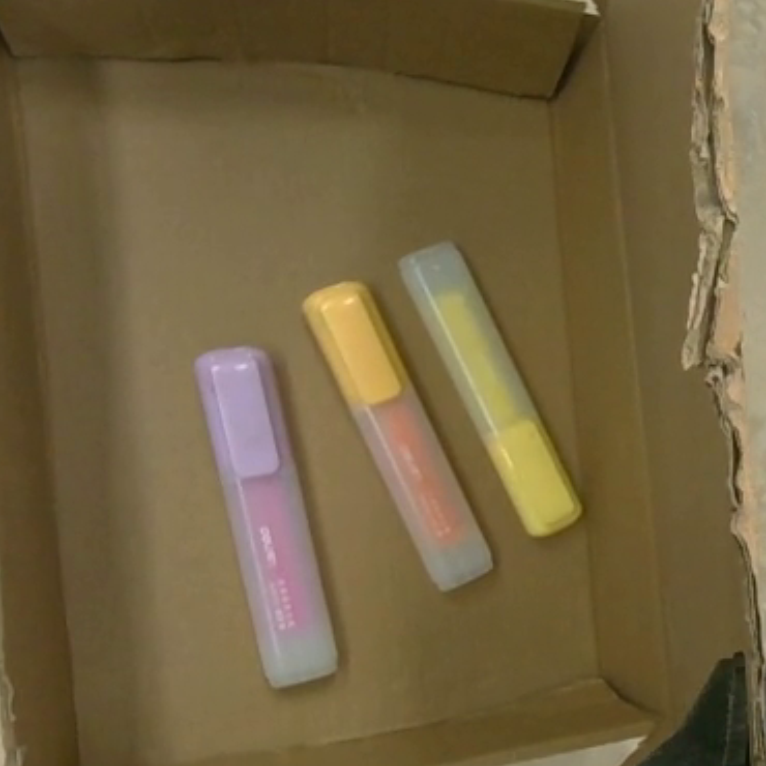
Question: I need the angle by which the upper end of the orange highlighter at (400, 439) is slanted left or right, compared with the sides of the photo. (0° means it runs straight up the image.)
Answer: Left by 25 degrees

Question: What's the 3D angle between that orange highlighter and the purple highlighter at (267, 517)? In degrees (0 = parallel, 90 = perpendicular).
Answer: 13 degrees

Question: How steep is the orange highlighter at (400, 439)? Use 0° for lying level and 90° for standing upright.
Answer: 3 degrees

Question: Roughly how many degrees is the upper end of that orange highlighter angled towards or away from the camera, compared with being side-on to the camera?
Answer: Away by 2 degrees

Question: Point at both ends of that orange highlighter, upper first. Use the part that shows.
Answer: (331, 286) and (466, 582)

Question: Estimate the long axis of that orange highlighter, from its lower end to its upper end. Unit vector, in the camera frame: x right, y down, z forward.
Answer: x=-0.38, y=-0.92, z=0.10

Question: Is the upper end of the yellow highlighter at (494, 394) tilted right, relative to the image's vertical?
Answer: Nope

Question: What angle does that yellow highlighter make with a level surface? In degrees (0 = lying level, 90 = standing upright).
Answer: 1 degree

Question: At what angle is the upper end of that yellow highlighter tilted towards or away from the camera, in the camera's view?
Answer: Away by 7 degrees

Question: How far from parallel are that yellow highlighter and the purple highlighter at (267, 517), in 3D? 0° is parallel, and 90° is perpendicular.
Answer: 14 degrees

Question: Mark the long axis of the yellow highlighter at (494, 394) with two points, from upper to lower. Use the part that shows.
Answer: (424, 248) and (559, 530)

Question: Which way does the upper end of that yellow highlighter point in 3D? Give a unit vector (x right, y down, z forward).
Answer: x=-0.40, y=-0.90, z=0.18

